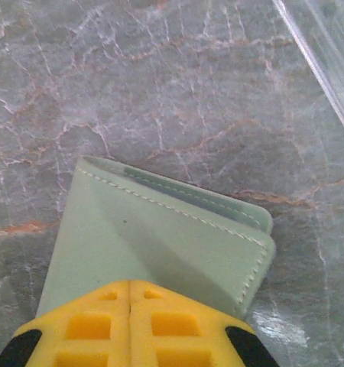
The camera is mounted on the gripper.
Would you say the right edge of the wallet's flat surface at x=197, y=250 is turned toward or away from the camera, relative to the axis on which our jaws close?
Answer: toward
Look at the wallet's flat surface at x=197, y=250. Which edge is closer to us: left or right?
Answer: right
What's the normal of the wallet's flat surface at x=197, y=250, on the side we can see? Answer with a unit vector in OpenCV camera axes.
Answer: [-0.38, -0.03, -0.92]
